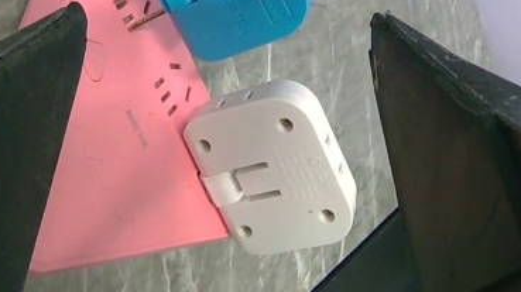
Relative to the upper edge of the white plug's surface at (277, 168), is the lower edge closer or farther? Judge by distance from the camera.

farther

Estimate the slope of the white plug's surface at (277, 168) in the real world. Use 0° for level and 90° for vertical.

77°

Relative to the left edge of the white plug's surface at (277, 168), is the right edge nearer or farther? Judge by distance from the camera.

nearer

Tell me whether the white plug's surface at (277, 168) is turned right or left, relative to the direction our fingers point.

left

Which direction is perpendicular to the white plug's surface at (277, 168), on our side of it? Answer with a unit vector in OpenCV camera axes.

[-0.30, 0.51, -0.81]

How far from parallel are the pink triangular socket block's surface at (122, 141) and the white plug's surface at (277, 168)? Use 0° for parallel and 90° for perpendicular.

86°

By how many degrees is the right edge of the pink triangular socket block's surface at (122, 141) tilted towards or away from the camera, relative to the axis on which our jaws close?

away by 57°

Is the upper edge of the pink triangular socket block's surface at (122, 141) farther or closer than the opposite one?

farther

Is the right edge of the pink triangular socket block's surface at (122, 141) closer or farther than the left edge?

farther

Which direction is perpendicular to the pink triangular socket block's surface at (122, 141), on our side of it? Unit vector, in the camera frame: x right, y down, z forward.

[0.85, -0.16, -0.50]

